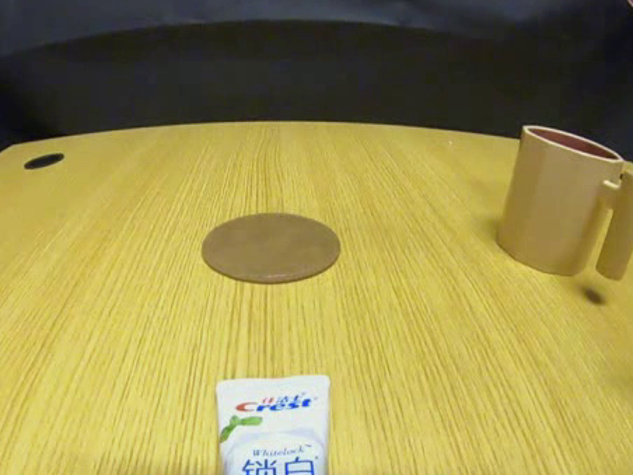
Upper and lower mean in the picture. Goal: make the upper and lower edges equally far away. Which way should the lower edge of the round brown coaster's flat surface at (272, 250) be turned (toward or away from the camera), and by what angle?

turn it away from the camera by 59 degrees

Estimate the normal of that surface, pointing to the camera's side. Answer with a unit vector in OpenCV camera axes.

x=0.05, y=-0.87, z=-0.49

